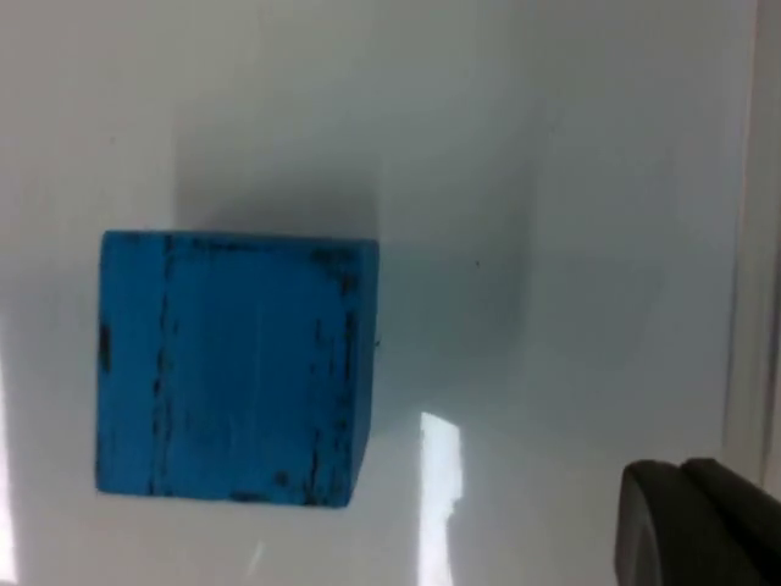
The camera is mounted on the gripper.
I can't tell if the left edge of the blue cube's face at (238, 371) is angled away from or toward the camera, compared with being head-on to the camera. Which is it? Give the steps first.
Normal (right, down, forward): x=-0.07, y=0.04, z=-1.00
Result: Away.

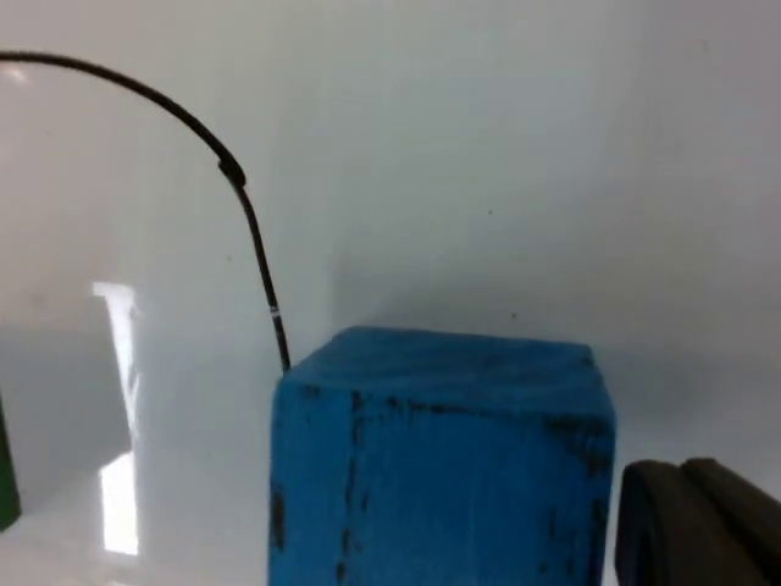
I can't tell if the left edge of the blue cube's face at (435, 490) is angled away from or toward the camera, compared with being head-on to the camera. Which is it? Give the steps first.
Normal (right, down, forward): x=-0.24, y=0.08, z=-0.97
Result: Away.

